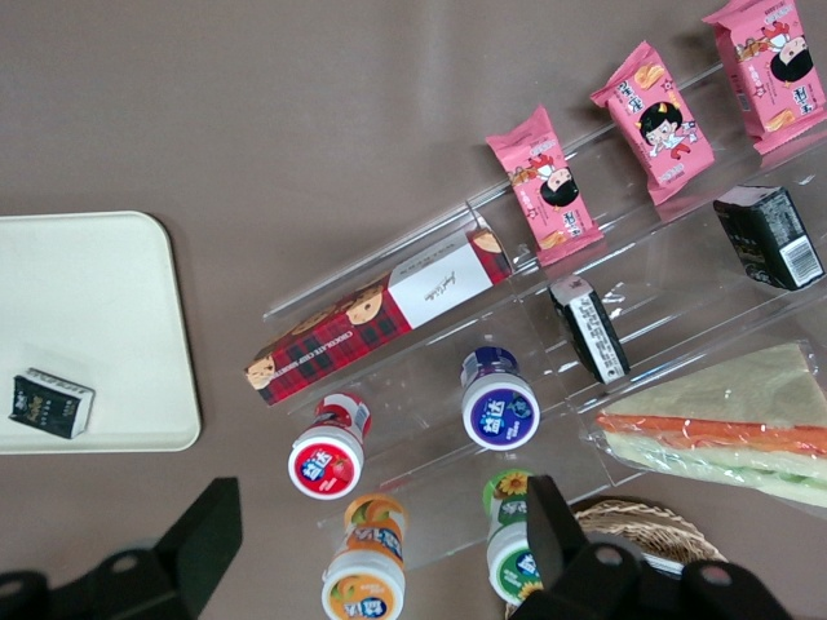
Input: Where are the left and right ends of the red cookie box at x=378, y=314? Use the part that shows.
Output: x=252, y=387 and x=499, y=244
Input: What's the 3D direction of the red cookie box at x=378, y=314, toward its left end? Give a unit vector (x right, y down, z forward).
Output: x=-0.85, y=0.49, z=0.18
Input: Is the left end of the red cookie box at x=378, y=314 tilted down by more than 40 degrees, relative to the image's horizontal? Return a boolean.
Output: false
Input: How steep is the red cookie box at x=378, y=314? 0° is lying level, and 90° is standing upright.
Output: 0 degrees
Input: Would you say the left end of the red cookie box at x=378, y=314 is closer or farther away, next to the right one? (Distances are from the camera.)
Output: farther away
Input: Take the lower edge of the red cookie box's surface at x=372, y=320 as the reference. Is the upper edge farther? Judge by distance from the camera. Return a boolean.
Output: false
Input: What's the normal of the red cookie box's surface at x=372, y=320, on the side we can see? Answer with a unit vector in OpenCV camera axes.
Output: x=-0.04, y=0.28, z=-0.96
